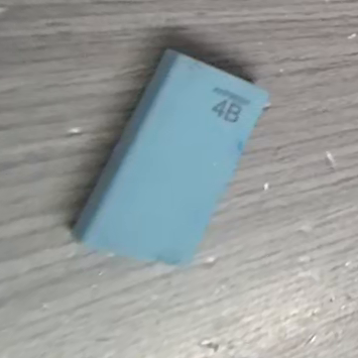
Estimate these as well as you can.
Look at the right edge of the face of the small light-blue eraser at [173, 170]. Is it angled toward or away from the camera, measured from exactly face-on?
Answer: Away.
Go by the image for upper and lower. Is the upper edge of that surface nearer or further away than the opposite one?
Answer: Nearer.
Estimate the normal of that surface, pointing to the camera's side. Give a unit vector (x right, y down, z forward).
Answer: [0.33, 0.25, -0.91]
